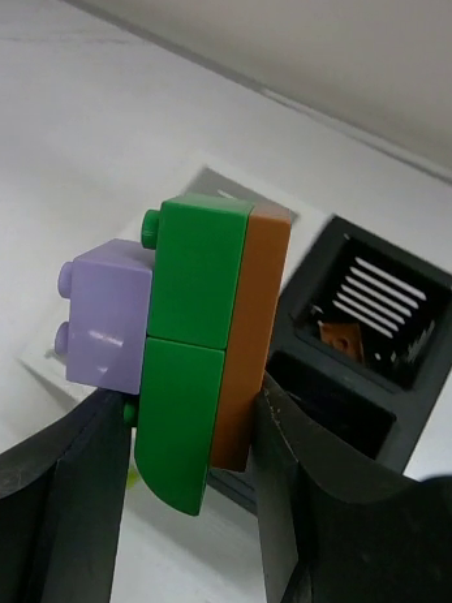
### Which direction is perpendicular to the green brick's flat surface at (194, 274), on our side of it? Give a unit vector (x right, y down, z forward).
[-0.08, 0.26, -0.96]

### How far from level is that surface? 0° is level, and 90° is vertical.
42°

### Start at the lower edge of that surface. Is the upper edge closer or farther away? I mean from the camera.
closer

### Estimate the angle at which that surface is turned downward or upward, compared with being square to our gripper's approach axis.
up by 33°

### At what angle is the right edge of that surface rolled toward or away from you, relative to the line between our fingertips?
toward by 6°

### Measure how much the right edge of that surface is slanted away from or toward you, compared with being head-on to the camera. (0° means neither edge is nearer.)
toward by 8°

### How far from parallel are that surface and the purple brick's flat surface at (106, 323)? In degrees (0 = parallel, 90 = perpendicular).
1°

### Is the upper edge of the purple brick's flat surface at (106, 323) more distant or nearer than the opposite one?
nearer

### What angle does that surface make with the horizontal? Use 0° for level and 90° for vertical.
41°

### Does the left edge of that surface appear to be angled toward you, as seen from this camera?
no

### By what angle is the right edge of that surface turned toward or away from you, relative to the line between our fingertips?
toward by 6°

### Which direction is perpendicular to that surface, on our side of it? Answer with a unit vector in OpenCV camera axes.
[-0.07, 0.24, -0.97]

